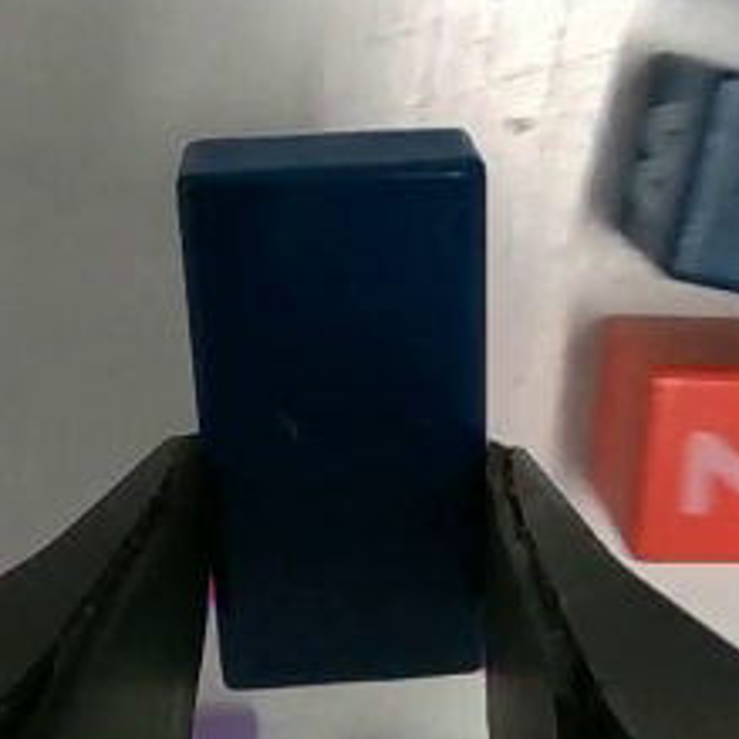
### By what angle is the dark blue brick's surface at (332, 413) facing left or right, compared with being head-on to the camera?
Right by 1°

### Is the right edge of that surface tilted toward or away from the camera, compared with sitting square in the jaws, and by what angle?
Away by 4°

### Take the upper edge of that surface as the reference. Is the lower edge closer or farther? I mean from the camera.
Farther

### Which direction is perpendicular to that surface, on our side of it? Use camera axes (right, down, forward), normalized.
(0.05, 0.40, -0.92)

